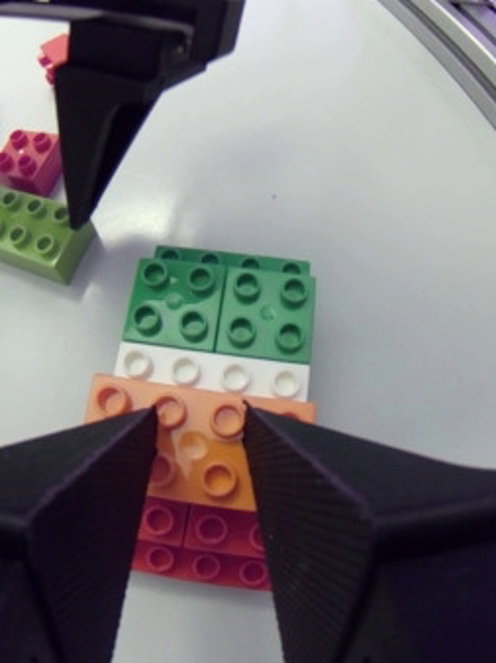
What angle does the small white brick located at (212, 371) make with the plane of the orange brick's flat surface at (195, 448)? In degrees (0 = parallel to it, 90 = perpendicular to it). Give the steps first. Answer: Ends: left (116, 356); right (308, 384)
Axis, right to left (right, down, forward): [-0.99, -0.13, 0.02]
Other normal: [0.03, -0.23, -0.97]
Result: 1°
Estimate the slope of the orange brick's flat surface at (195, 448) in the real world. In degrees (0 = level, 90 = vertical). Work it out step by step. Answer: Normal (right, down, forward): [0.03, -0.23, -0.97]
Up: [0.03, -0.32, -0.95]
Result: 6°
